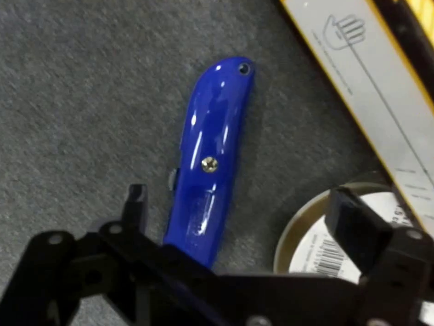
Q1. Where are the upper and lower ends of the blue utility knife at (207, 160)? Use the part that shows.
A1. (225, 54) and (190, 264)

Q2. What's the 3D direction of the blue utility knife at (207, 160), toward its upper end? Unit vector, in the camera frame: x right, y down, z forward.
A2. (0.17, -0.97, -0.16)

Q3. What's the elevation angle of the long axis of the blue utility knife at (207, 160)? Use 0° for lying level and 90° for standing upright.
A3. 0 degrees

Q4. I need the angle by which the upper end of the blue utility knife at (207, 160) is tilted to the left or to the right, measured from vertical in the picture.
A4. to the right by 9 degrees

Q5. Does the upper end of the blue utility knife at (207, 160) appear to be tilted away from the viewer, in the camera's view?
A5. no

